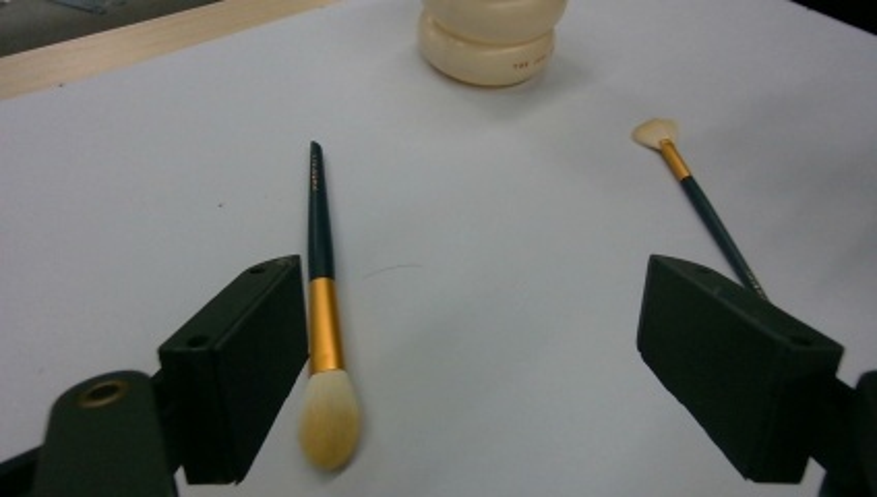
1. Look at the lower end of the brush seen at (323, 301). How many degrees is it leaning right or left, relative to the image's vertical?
right by 4 deg
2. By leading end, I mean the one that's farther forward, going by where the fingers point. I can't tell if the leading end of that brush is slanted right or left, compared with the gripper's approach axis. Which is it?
left
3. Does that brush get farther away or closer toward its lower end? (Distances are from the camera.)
closer
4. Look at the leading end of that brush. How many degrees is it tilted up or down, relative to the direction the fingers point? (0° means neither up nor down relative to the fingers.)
up by 32 deg
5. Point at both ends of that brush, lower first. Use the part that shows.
(335, 469) and (314, 143)
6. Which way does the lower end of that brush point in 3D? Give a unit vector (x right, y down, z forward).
[0.21, 0.76, -0.62]
